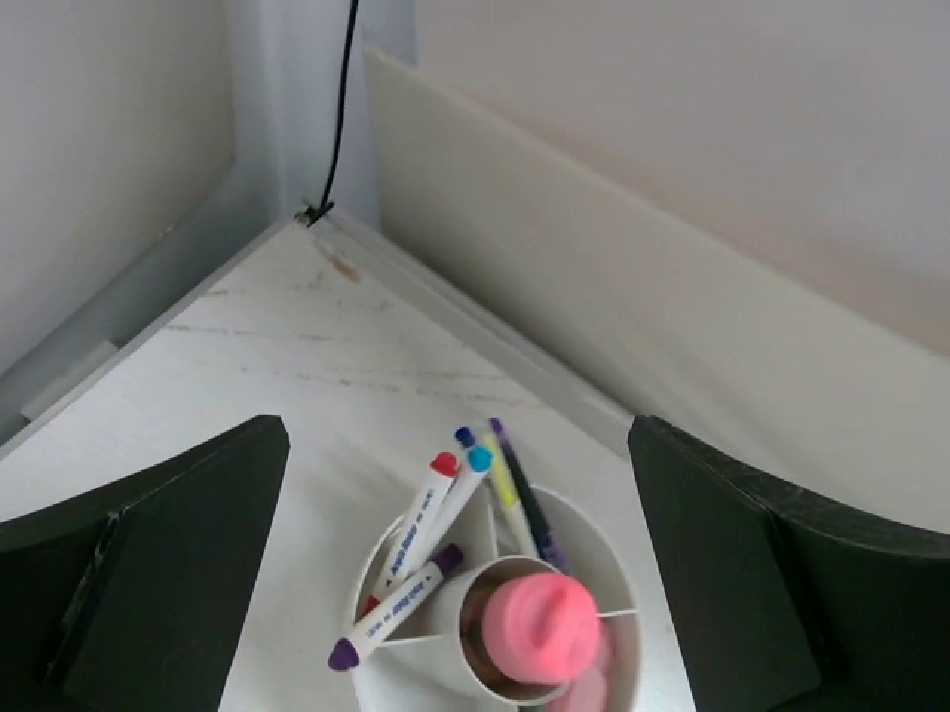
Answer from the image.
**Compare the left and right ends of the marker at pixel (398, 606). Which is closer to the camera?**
left

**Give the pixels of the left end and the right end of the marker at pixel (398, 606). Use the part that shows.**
(330, 668) and (460, 550)

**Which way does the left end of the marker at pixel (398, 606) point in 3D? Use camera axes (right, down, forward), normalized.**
[-0.55, 0.26, -0.80]

